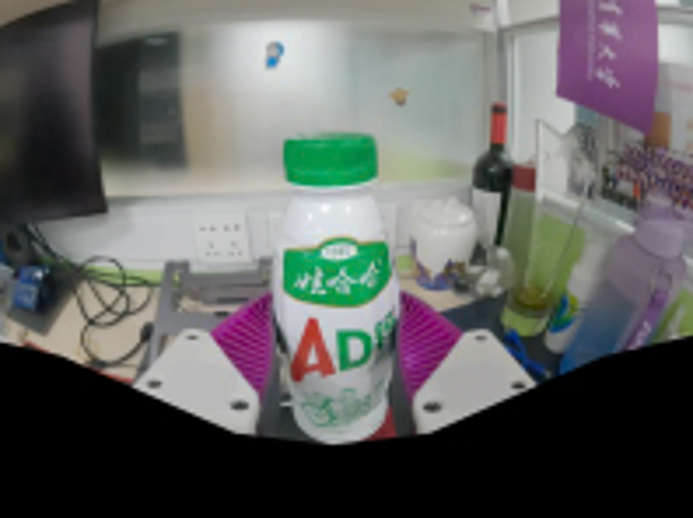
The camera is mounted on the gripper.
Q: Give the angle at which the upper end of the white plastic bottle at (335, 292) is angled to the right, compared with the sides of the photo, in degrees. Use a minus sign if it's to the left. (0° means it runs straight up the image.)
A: -2
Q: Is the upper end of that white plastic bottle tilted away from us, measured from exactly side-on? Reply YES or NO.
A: NO
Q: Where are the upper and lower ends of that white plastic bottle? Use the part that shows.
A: (330, 134) and (340, 442)
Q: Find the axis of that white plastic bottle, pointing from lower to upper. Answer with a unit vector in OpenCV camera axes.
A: [-0.02, -0.96, -0.28]
